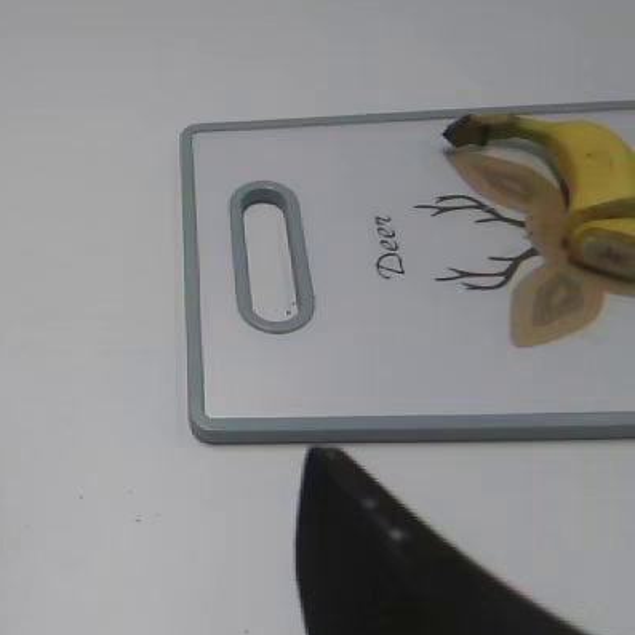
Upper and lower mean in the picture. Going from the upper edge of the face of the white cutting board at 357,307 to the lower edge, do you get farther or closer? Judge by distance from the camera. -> closer
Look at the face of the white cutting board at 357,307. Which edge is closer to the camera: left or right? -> left
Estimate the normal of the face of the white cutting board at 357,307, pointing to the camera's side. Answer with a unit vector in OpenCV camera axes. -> [0.10, -0.61, -0.79]
